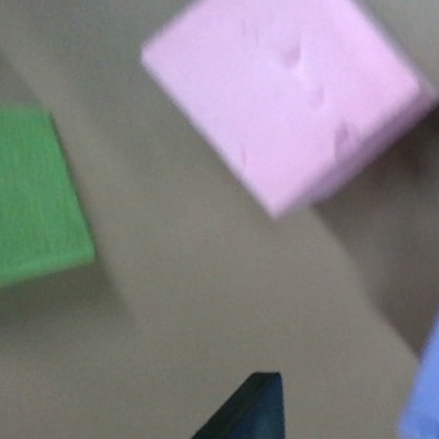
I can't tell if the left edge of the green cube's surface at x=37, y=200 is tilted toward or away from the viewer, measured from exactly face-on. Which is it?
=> Toward.
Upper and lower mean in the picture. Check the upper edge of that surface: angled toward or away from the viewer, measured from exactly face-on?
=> Away.
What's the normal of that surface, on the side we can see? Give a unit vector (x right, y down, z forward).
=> [0.88, -0.26, -0.39]
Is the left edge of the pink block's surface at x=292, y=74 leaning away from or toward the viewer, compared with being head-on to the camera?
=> Away.
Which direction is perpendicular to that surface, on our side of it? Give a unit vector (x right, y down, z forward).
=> [-0.41, 0.15, -0.90]
